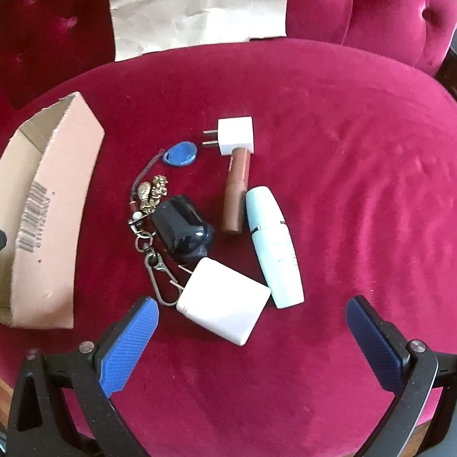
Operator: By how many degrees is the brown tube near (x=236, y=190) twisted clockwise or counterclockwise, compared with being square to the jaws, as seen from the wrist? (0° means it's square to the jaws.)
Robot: 6 degrees clockwise.
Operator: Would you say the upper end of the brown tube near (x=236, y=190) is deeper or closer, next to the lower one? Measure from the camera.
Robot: Deeper.
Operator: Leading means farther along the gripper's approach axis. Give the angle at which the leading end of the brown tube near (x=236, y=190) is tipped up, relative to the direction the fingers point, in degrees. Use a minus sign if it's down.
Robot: 60
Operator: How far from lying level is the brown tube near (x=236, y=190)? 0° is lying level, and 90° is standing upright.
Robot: 3 degrees.
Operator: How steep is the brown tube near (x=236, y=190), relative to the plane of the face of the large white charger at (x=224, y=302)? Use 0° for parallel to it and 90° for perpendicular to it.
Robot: 4 degrees.
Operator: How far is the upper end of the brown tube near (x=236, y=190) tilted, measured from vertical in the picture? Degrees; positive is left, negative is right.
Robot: -8
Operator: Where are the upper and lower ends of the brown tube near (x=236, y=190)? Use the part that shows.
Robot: (x=242, y=147) and (x=230, y=234)
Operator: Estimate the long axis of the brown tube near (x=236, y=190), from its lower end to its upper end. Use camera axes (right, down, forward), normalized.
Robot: [0.12, -0.96, 0.26]
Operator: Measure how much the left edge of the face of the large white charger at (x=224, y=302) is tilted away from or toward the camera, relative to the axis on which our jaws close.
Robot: 1 degree away.
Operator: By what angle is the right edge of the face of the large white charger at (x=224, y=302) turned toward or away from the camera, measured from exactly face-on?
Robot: 8 degrees toward.
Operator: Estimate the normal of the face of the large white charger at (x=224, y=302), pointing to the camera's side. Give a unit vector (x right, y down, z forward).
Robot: [-0.13, -0.33, -0.93]
